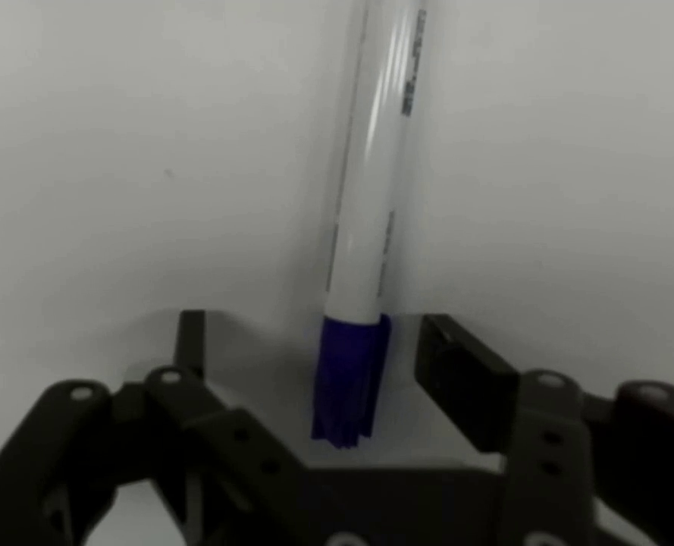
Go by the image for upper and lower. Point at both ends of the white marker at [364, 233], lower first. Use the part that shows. [335, 447] and [395, 0]
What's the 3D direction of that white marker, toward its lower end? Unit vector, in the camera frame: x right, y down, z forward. [-0.12, 0.99, 0.10]
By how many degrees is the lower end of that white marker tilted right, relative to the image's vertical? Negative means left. -8
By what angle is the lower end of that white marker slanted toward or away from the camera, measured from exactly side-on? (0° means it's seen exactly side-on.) away by 2 deg
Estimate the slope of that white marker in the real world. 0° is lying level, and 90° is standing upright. 3 deg
